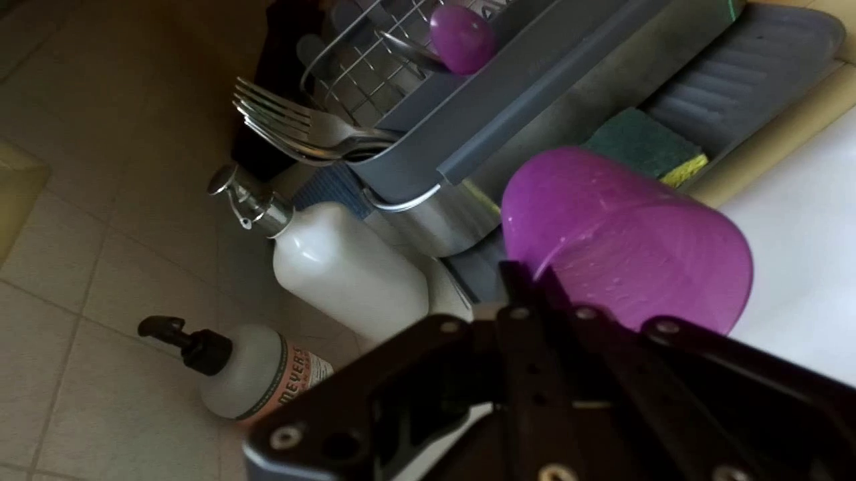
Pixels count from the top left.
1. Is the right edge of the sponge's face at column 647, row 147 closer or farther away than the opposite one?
Closer
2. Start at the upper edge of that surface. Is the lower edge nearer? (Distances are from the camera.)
Yes
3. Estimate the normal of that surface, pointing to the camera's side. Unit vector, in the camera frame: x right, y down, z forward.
x=-0.55, y=-0.51, z=-0.66
